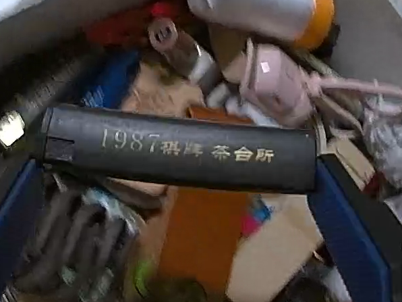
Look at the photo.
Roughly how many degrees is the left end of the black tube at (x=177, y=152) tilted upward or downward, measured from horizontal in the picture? 8° upward
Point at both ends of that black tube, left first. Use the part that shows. (x=40, y=130) and (x=316, y=166)
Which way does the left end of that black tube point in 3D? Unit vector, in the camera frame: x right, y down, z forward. x=-0.99, y=-0.13, z=-0.04
